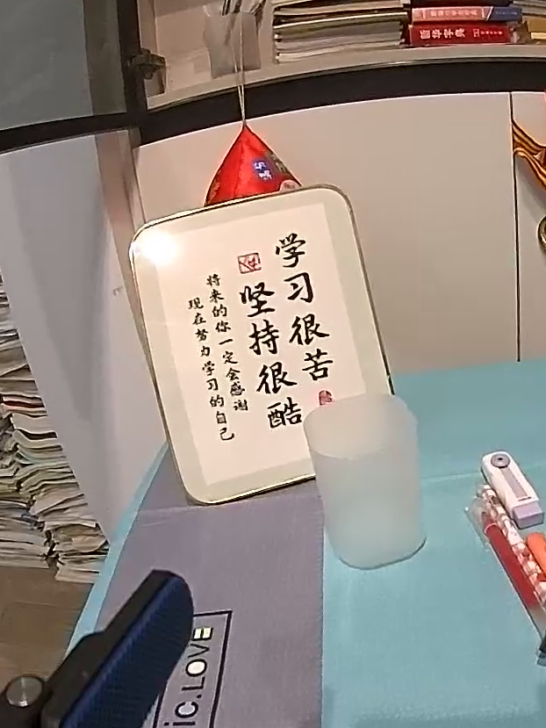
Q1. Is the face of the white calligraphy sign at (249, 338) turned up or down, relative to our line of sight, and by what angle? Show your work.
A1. Normal (right, down, forward): [0.02, -0.05, -1.00]
Result: Up by 5°.

